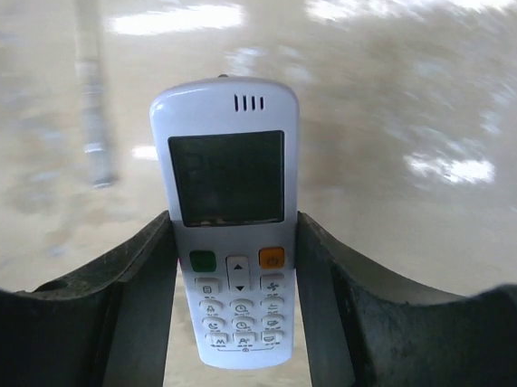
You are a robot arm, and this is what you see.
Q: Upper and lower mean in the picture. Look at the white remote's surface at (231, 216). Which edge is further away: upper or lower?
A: the lower edge
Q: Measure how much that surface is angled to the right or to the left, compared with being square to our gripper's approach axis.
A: 0°
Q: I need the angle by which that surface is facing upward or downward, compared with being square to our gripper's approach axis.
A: 22° upward
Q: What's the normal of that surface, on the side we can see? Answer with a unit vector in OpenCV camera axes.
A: x=0.03, y=0.51, z=-0.86
